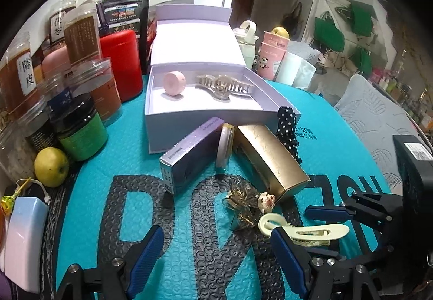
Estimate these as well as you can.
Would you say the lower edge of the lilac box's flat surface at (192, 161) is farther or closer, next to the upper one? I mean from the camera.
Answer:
farther
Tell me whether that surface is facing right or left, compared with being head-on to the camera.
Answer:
right
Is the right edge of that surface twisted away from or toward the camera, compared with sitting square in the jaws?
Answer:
away from the camera
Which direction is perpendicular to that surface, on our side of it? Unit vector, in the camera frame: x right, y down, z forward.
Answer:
x=0.83, y=0.44, z=-0.34
